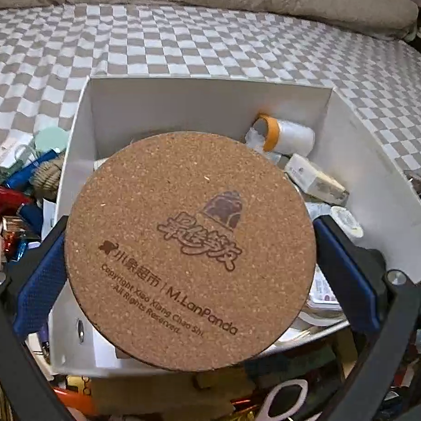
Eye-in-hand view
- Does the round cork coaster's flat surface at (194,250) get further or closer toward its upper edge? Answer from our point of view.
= further
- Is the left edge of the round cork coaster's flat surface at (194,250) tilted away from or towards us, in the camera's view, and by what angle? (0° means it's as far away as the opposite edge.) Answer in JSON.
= {"direction": "towards", "degrees": 4}
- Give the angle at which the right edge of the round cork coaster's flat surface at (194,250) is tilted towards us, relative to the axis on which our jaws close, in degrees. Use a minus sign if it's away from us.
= -3
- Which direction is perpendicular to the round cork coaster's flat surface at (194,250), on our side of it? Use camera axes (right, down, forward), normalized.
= x=0.12, y=-0.37, z=-0.92
